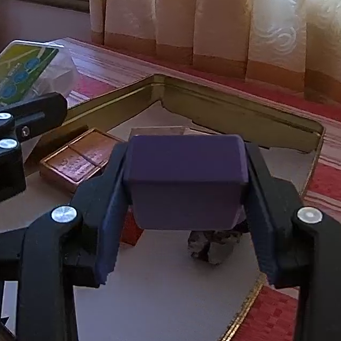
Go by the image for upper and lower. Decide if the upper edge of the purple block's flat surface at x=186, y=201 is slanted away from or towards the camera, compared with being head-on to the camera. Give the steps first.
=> Normal (right, down, forward): x=-0.07, y=0.78, z=-0.63
Result: Towards the camera.
